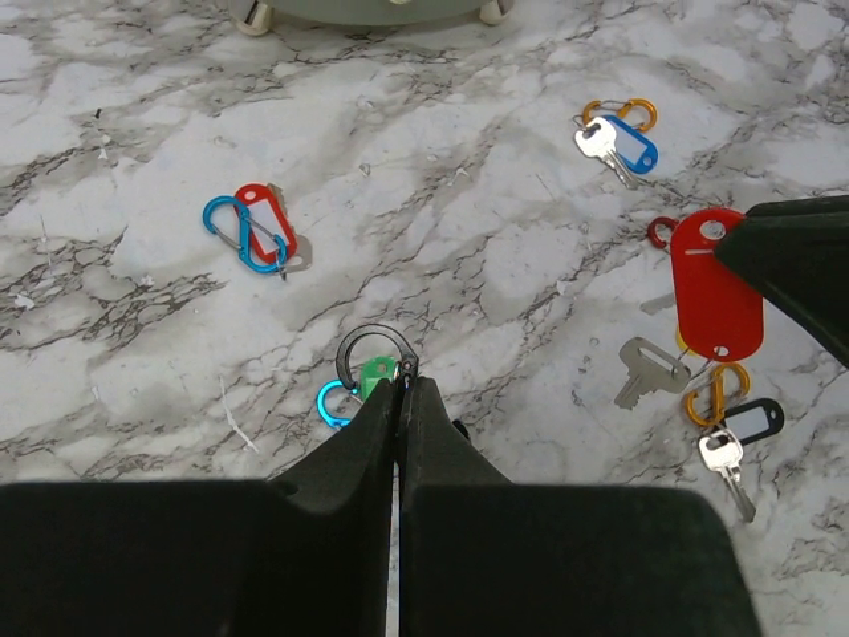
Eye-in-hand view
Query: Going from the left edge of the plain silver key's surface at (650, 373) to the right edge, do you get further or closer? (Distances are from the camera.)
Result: further
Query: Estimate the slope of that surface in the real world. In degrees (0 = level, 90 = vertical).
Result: 1 degree
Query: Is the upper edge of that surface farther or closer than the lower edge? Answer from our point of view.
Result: farther
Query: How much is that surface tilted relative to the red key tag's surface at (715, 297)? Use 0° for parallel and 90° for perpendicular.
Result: 65 degrees
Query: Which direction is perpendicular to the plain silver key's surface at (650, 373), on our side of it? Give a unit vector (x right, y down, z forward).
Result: (0.16, -0.25, -0.95)
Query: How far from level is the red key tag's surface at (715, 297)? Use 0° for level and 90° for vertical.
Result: 67 degrees
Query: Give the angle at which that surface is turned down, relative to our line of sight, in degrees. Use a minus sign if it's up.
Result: 31
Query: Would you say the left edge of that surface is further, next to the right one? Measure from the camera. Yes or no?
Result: yes
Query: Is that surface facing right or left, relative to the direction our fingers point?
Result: left
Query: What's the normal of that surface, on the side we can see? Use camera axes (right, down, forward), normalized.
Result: (-0.52, 0.53, -0.66)
